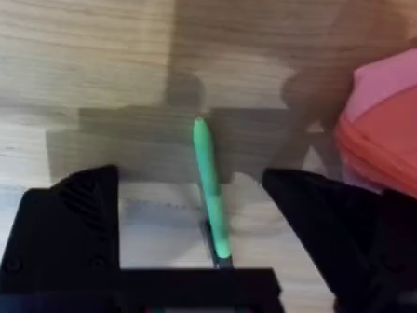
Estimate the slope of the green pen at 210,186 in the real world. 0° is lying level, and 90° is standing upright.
1 degree
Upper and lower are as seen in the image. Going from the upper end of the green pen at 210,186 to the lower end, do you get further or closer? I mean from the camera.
further
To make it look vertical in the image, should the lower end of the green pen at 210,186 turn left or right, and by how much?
turn it left by 10 degrees
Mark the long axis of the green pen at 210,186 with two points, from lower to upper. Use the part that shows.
223,260 and 198,117
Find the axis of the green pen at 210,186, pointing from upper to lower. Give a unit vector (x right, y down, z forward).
x=0.13, y=0.79, z=0.59
